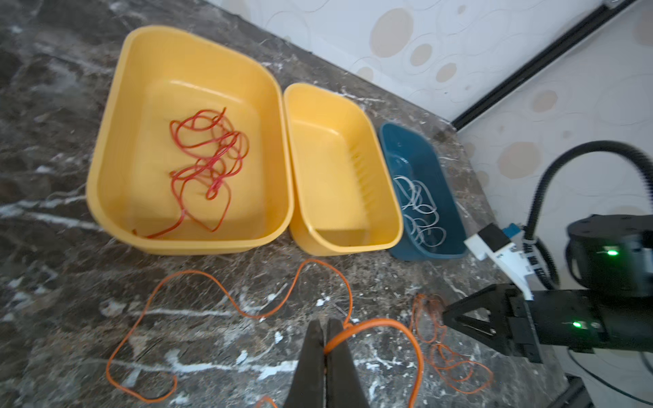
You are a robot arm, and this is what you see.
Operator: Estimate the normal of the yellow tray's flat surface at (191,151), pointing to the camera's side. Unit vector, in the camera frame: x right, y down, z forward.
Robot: (0.51, -0.41, -0.76)
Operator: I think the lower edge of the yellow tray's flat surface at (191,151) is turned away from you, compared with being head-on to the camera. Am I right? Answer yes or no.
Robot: No.
